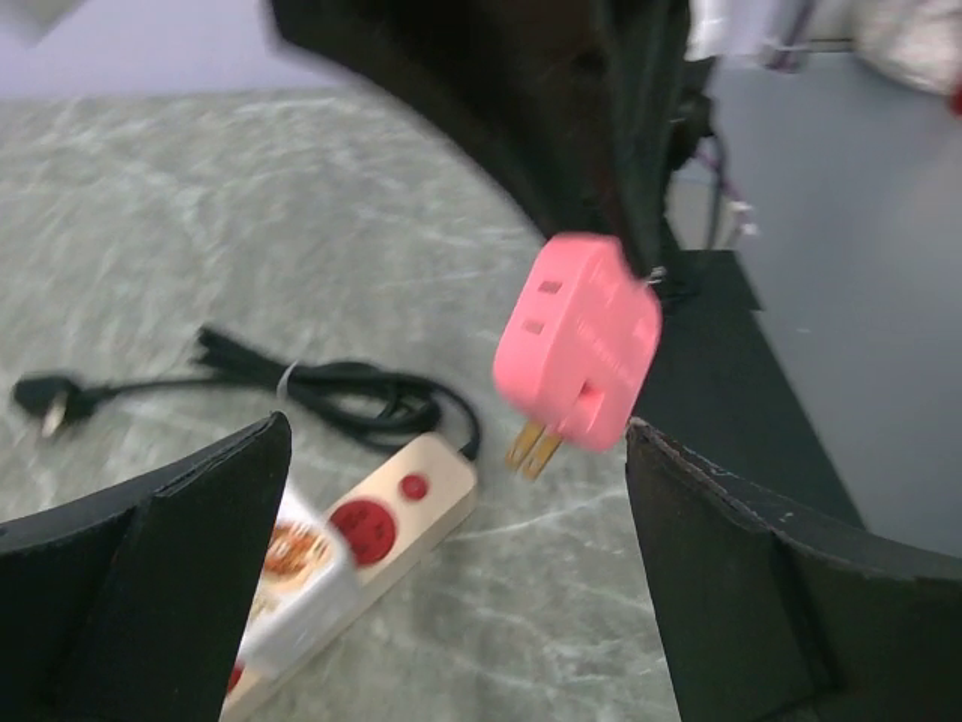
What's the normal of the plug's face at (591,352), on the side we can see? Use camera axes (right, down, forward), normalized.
[0.72, 0.19, -0.67]

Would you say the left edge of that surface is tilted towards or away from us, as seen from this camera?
Towards

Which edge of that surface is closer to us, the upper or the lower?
Upper

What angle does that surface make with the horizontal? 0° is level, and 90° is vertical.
65 degrees

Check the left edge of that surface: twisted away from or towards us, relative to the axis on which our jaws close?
Towards

